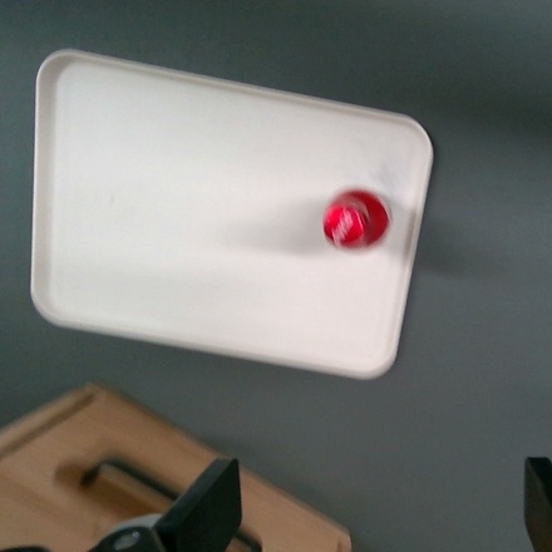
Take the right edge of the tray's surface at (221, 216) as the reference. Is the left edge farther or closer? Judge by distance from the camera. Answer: farther
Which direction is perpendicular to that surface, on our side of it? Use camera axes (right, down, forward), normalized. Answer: (-0.24, 0.16, -0.96)
